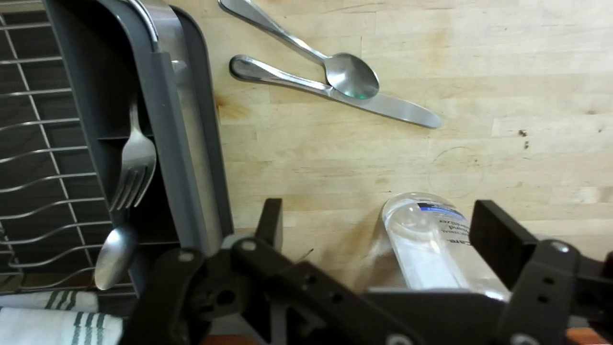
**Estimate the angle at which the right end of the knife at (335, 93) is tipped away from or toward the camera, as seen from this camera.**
7 deg away from the camera

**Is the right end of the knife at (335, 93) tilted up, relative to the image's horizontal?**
no

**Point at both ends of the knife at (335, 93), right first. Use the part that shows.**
(441, 122) and (229, 64)

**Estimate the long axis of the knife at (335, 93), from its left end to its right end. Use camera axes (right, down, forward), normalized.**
(0.97, 0.24, 0.09)

